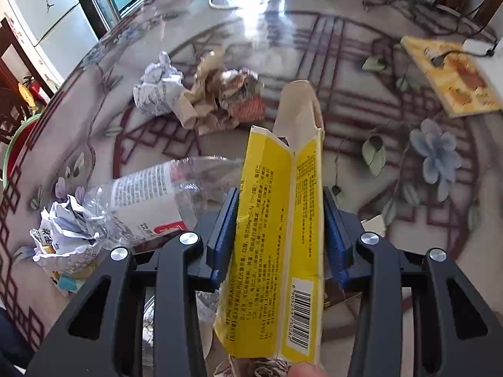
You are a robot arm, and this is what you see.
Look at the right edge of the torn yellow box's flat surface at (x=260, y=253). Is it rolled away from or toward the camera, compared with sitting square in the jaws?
away

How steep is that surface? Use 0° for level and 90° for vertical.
25 degrees

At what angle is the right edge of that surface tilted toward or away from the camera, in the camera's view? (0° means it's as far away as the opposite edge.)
away by 19 degrees

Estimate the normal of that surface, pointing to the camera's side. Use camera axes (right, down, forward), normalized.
(0.30, -0.26, -0.92)

